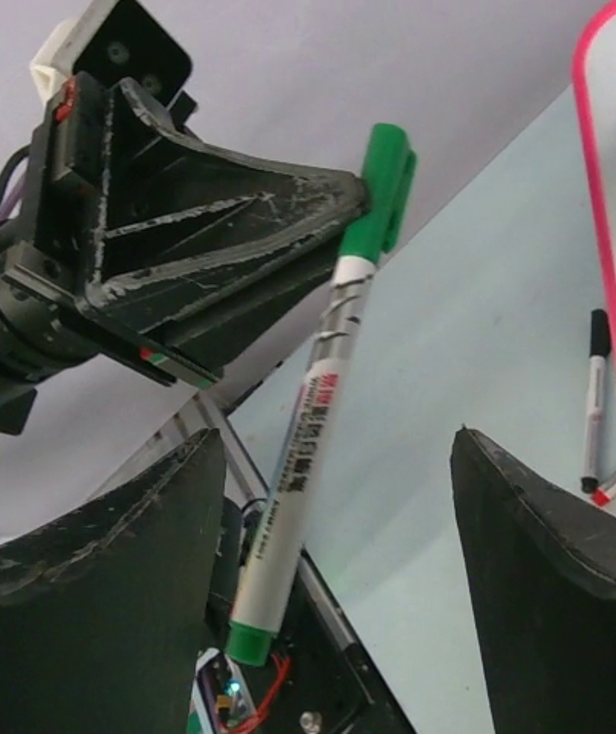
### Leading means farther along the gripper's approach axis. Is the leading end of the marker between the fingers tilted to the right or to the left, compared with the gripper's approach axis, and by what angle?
right by 17°

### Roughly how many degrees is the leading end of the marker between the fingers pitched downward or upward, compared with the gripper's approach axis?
up by 20°

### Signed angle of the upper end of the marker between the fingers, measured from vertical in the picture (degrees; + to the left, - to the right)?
-17

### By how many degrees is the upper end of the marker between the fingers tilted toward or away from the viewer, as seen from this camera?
away by 19°

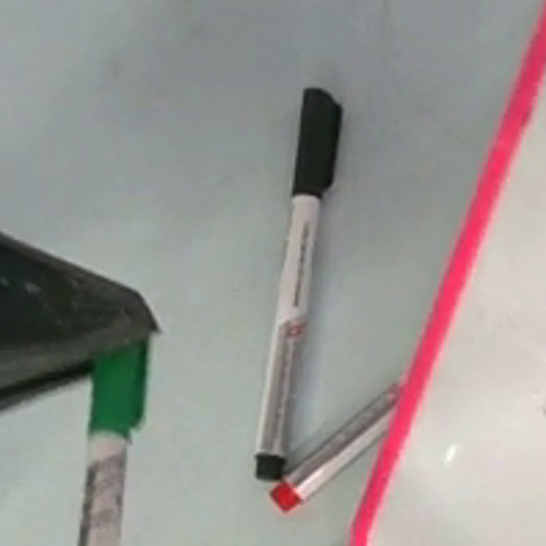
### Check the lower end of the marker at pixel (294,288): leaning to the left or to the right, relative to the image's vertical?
left

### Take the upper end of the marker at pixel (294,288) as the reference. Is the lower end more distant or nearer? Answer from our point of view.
nearer

